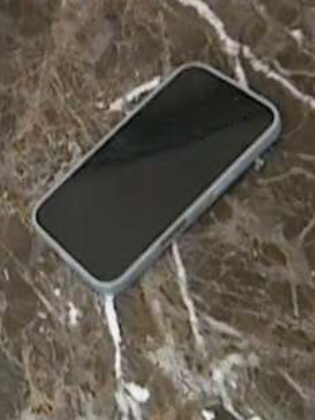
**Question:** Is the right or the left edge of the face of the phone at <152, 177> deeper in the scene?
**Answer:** The left edge.

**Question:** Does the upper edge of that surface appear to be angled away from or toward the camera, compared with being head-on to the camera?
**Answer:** Away from the camera.

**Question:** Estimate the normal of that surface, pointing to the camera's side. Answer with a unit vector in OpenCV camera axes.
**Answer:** (-0.17, -0.55, -0.82)

